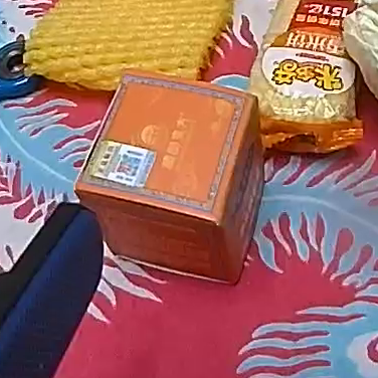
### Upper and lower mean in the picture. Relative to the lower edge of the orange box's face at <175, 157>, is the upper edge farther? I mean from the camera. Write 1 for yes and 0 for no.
1

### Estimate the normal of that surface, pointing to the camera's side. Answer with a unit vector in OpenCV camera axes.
[-0.09, -0.43, -0.90]

